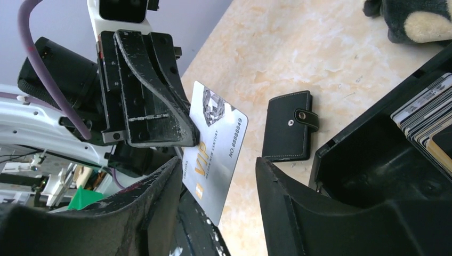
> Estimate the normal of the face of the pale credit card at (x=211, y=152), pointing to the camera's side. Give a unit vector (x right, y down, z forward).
[-0.78, 0.12, -0.62]
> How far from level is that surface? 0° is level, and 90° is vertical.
29°
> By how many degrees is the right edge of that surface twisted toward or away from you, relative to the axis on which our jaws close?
51° toward me
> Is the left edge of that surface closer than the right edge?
No
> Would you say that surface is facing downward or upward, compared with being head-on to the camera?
Downward
